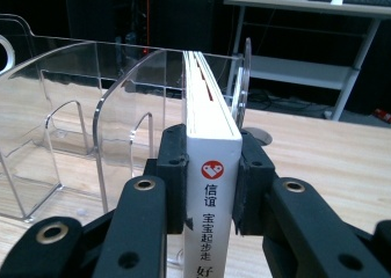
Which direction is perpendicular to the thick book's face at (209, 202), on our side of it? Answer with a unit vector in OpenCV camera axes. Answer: x=0.07, y=0.37, z=-0.93
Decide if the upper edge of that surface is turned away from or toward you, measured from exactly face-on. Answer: Toward.
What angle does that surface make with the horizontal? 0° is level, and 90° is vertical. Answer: 78 deg.
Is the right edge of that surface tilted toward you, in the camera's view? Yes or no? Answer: No.
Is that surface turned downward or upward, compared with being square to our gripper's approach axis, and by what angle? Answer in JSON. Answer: {"direction": "down", "degrees": 4}
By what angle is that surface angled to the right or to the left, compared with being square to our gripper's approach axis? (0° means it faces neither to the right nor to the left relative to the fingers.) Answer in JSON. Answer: {"direction": "right", "degrees": 1}
